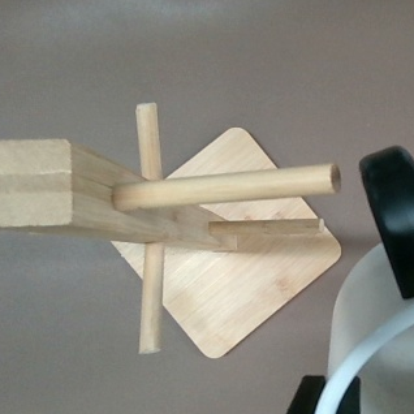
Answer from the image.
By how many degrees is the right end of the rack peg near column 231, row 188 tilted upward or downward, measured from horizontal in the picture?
upward by 5 degrees
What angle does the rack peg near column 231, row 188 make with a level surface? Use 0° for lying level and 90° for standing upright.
21 degrees
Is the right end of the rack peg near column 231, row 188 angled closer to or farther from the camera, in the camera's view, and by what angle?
closer to the camera by 31 degrees
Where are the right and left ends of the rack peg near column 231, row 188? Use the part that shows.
column 340, row 178 and column 111, row 199
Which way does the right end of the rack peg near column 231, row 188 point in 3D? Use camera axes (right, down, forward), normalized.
x=0.84, y=-0.08, z=-0.53
